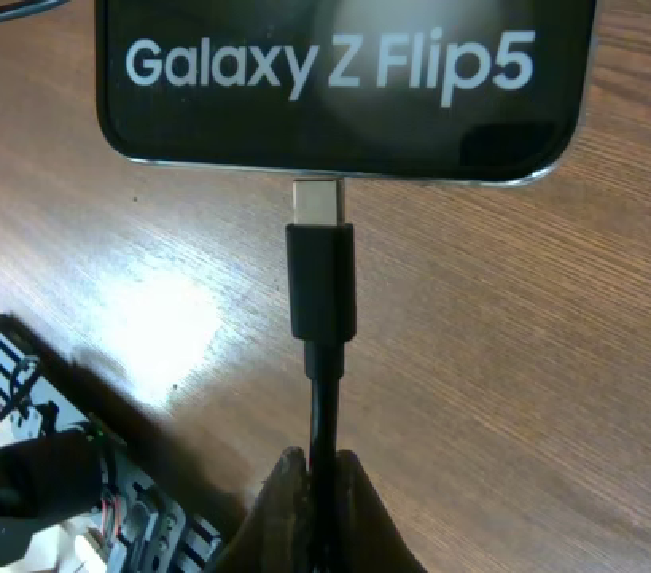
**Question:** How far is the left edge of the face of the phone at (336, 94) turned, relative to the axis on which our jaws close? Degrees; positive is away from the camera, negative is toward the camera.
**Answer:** 17

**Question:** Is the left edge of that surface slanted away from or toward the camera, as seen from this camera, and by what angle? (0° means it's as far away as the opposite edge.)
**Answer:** Away from the camera by 17°.

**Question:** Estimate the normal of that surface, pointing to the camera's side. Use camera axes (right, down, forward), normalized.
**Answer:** [-0.31, 0.19, -0.93]

